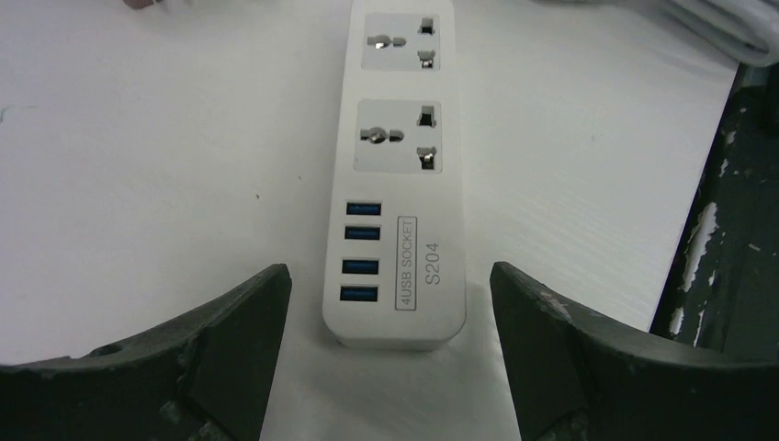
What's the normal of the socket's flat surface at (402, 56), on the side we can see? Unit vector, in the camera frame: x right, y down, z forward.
[0.00, -0.40, -0.92]
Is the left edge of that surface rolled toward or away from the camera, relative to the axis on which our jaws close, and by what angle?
1° toward
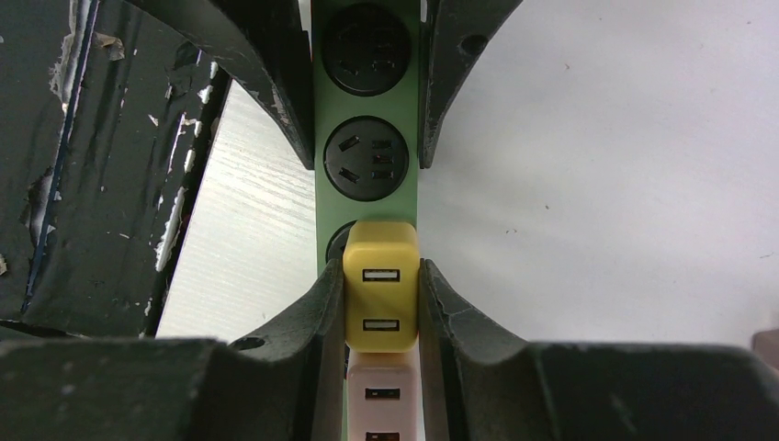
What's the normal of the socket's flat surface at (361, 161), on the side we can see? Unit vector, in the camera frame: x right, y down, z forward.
[0.05, 0.20, -0.98]
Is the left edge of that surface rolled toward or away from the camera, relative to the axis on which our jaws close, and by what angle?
3° toward
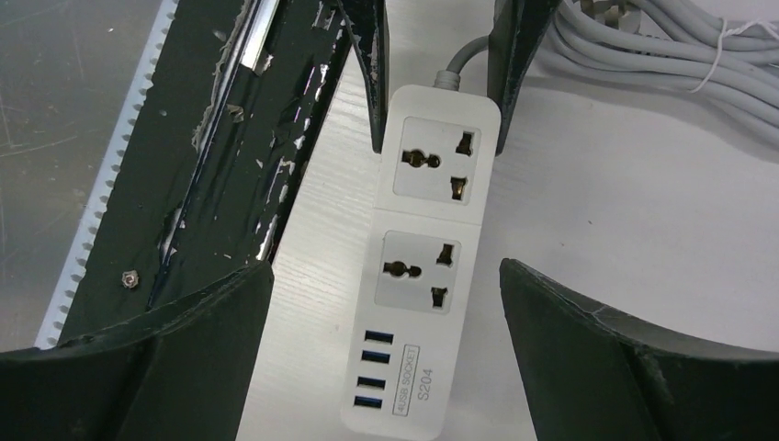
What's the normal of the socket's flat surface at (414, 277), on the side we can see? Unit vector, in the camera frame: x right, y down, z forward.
[0.01, 0.10, -0.99]
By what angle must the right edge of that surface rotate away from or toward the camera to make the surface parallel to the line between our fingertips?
0°
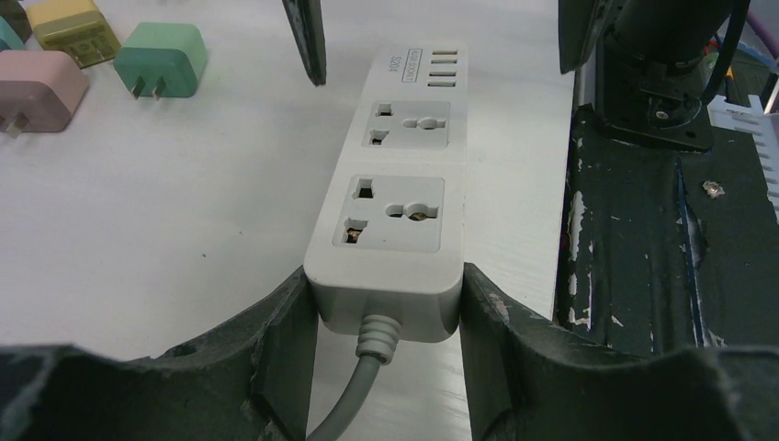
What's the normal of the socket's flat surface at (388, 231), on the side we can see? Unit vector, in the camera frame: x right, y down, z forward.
[-0.08, -0.65, -0.75]
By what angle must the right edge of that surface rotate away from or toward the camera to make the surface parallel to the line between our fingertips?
Turn it 4° away from the camera
